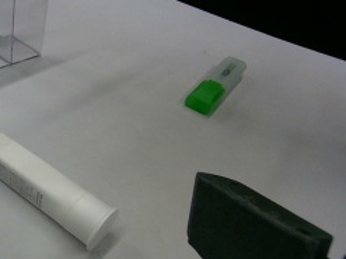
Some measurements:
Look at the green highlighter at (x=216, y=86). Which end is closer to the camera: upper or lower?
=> Lower
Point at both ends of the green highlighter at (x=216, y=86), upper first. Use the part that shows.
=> (x=239, y=59) and (x=194, y=111)
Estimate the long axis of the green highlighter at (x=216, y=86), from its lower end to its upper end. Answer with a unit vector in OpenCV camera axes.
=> x=0.37, y=-0.45, z=0.82
